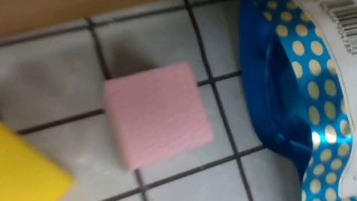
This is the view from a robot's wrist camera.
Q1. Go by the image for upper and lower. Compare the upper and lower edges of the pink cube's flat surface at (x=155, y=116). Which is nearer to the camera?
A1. Lower.

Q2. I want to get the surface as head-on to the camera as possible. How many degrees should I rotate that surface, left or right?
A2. Turn it left by 8 deg.

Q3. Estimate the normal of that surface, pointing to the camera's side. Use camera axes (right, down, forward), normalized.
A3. x=0.18, y=-0.25, z=-0.95

